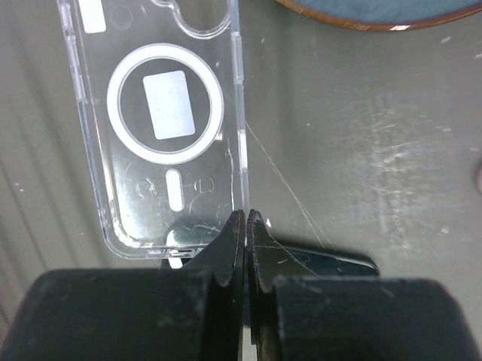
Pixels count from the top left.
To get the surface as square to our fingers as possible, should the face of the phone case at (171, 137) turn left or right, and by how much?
turn it 6° left
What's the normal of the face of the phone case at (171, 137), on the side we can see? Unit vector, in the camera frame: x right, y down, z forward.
[0.05, 0.27, -0.96]
